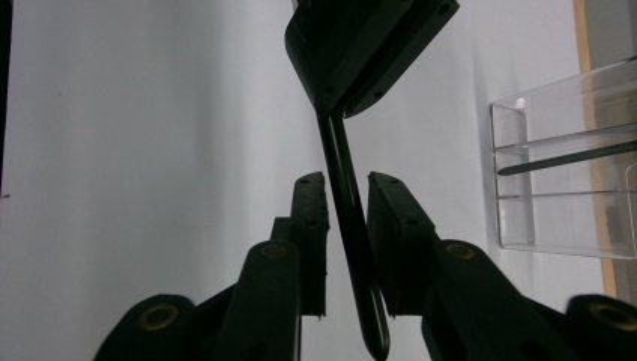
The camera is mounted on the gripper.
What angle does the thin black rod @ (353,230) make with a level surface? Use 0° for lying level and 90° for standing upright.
5 degrees
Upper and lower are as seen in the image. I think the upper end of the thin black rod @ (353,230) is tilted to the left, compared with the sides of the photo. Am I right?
yes
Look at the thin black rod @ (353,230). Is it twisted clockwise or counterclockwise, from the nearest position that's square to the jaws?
counterclockwise
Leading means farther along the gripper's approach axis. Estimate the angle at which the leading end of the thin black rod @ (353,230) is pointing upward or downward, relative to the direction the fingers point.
upward by 66 degrees
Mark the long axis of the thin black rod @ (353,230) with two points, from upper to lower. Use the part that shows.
(328,115) and (382,359)
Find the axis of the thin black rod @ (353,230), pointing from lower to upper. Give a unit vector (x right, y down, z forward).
x=-0.21, y=-0.97, z=0.09
